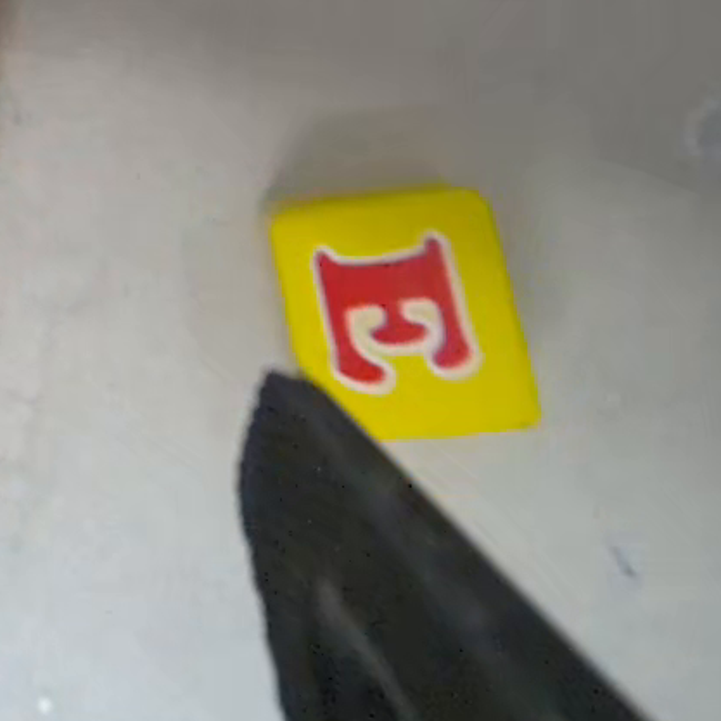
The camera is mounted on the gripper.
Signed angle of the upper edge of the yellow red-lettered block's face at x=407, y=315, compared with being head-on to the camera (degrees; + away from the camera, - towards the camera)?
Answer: -7
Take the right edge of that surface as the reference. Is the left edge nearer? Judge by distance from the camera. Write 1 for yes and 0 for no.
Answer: 1
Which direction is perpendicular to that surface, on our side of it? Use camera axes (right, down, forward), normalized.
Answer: [0.11, 0.16, -0.98]
